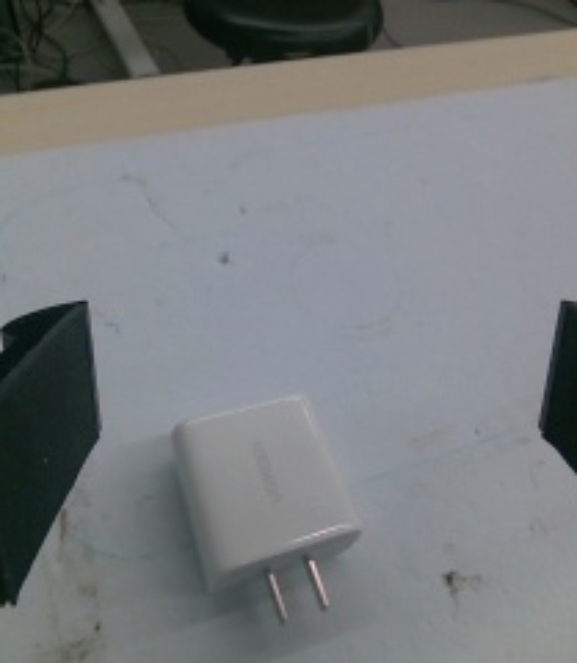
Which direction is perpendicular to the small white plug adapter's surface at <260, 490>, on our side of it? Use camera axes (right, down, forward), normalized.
(0.07, -0.60, -0.79)
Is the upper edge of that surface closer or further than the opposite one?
Further
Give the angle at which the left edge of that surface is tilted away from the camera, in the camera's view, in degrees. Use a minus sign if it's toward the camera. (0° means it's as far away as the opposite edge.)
-2
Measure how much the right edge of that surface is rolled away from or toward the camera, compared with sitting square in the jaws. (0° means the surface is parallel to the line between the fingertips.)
Away by 3 deg
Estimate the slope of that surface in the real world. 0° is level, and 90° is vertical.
4 deg
